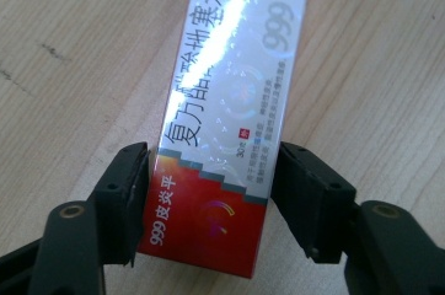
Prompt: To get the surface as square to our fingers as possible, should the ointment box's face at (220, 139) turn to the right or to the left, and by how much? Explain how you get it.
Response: Normal (right, down, forward): (0.08, -0.06, -0.99)
Fingers: (-0.13, -0.32, 0.94)
Result: turn it 4 degrees right

